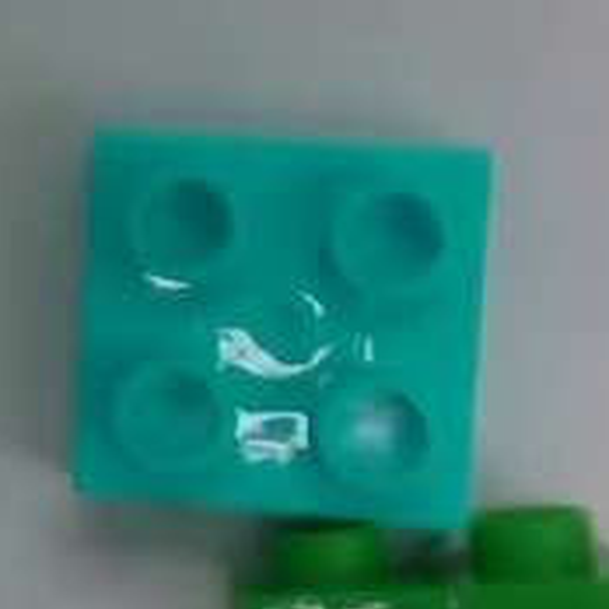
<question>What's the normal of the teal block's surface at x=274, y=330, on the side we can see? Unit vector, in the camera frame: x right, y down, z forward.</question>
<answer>[0.07, 0.05, -1.00]</answer>
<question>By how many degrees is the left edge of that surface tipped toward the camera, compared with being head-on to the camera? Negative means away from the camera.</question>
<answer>3</answer>
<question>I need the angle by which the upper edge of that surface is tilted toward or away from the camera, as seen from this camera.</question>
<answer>4 degrees toward the camera</answer>
